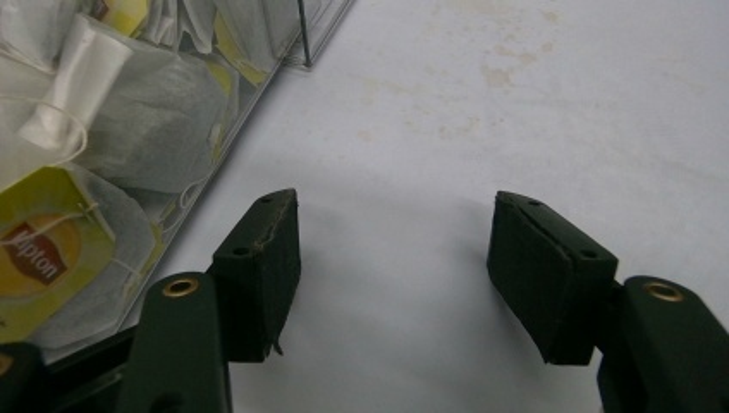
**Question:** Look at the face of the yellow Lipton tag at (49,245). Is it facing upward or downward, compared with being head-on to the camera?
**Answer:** Down.

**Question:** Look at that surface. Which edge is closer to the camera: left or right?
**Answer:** Left.

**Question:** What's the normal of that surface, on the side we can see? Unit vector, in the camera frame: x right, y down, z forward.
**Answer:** [0.93, 0.30, -0.21]

